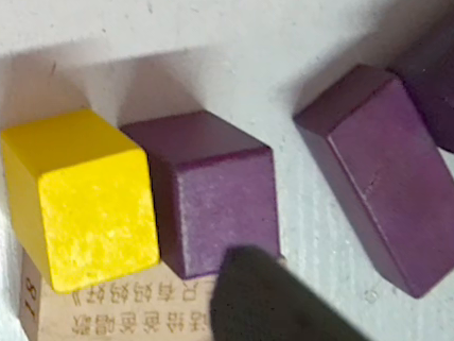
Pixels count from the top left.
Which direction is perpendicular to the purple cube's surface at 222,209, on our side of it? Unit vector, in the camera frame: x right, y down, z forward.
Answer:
[0.56, 0.33, -0.76]
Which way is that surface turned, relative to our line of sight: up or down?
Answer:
down
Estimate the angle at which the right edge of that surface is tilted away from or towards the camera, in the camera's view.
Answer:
36 deg away
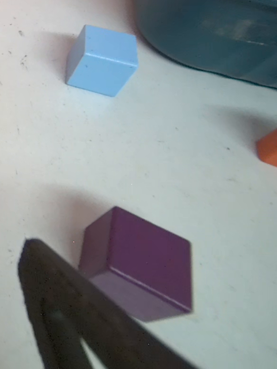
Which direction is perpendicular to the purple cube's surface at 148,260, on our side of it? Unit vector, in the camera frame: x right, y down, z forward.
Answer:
[0.50, -0.44, -0.75]
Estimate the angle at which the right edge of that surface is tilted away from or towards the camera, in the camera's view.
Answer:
33 deg away
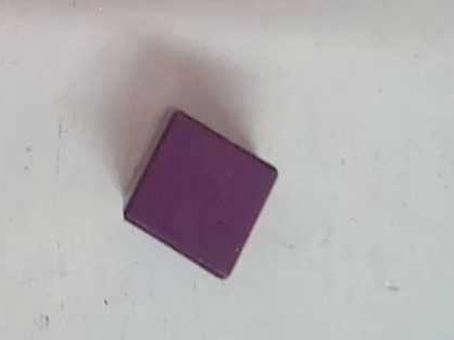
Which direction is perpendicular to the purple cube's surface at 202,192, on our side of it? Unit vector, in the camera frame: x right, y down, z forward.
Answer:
[0.14, 0.10, -0.99]
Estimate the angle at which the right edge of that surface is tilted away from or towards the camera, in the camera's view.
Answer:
6 deg away
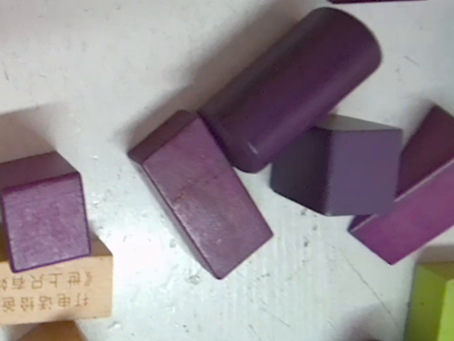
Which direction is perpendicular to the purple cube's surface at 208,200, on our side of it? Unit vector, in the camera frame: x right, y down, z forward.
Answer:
[0.53, 0.27, -0.81]
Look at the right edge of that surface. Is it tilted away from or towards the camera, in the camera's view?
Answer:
away
